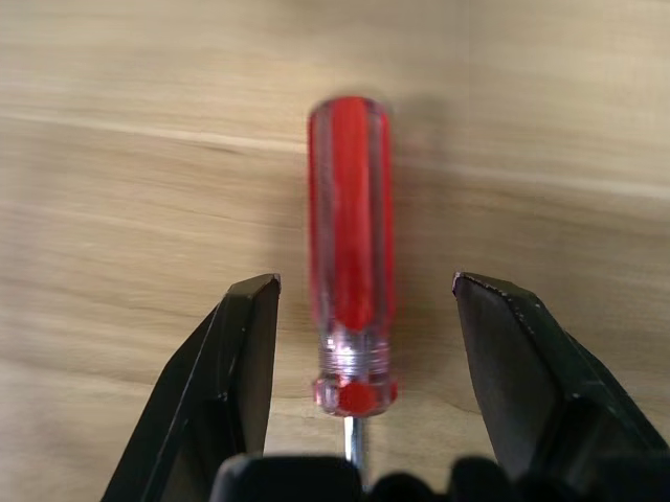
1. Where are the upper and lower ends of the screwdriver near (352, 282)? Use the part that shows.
(349, 96) and (355, 480)
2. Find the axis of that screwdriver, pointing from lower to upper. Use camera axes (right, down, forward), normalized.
[-0.01, -0.99, 0.11]
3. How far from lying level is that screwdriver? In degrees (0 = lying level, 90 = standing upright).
3 degrees.
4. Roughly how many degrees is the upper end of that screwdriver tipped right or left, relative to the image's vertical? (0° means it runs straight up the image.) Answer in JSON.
{"direction": "left", "degrees": 1}
